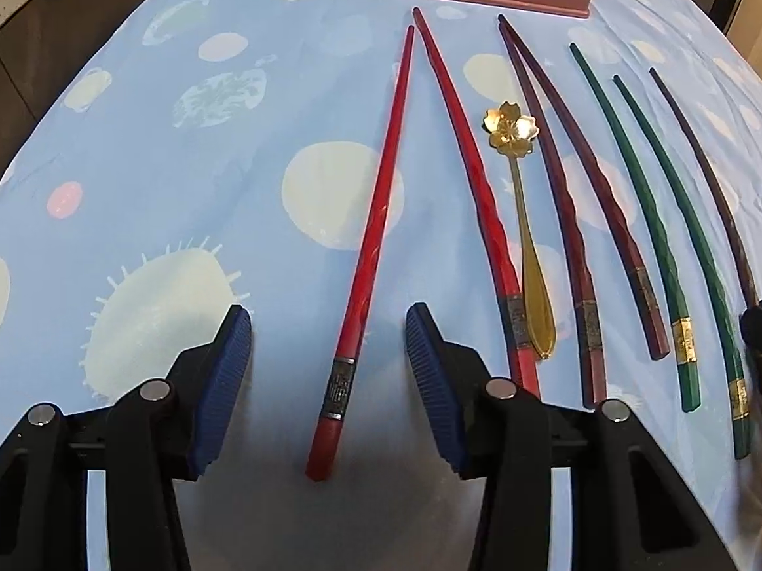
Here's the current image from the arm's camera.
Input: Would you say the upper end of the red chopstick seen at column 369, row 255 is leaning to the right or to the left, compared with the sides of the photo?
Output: right
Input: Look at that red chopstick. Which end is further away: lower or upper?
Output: upper
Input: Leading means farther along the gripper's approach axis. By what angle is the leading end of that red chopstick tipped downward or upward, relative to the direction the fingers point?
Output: 41° up
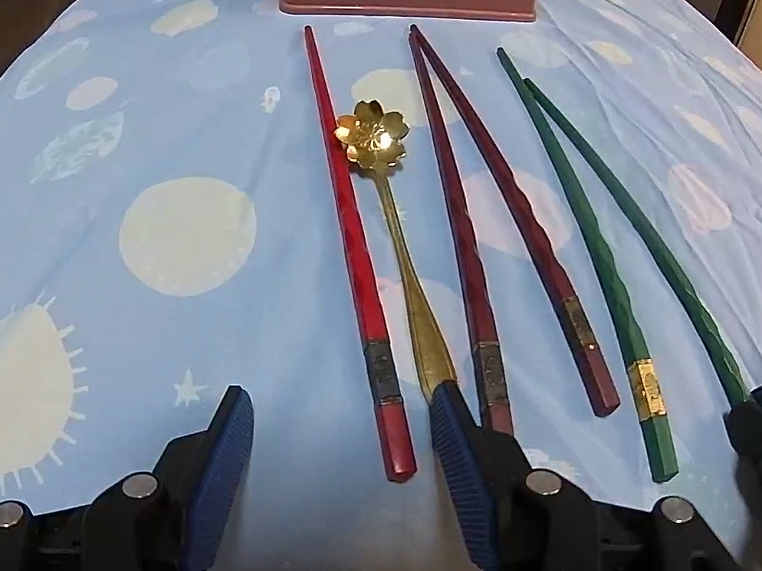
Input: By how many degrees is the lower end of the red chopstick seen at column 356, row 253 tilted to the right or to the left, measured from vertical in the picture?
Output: 12° right
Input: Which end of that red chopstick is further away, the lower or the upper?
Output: upper
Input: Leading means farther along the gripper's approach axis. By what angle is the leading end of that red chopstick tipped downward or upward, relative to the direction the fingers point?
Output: 39° up
